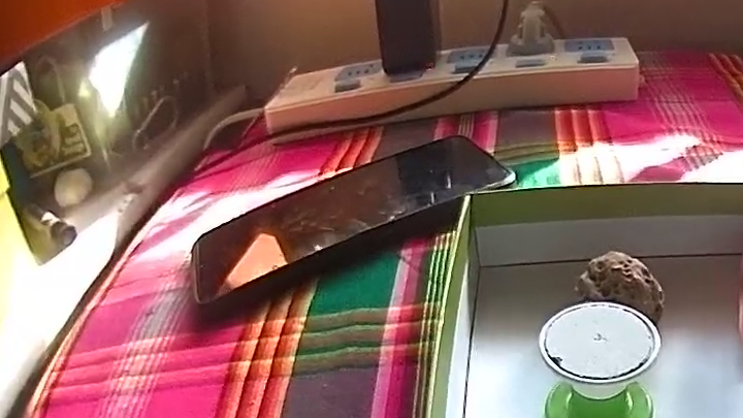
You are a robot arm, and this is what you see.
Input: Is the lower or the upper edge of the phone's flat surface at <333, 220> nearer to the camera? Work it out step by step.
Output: Normal (right, down, forward): (-0.23, -0.86, -0.46)
Result: Lower.
